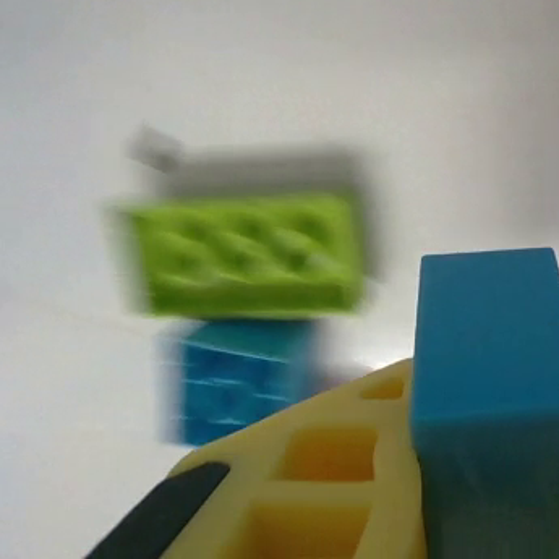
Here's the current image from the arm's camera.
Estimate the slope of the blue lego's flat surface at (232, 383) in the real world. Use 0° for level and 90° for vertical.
4 deg
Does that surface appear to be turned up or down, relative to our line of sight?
Down
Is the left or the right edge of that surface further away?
Left
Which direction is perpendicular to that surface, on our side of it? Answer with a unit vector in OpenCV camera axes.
[-0.45, 0.31, -0.84]
